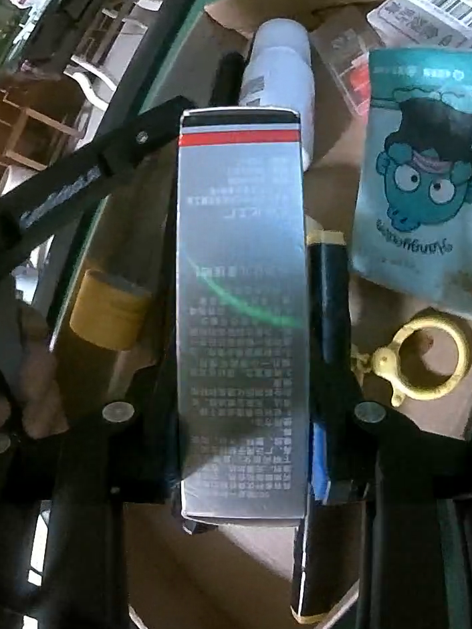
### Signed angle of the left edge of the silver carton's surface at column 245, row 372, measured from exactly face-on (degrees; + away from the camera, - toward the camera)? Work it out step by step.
Normal (right, down, forward): (-0.05, -0.07, -1.00)
Result: 2

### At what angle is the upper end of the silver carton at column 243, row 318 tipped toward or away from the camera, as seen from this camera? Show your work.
Ends: upper column 235, row 107; lower column 251, row 525
Axis, lower to upper (right, down, forward): (-0.04, -1.00, 0.05)
Result: away by 3°

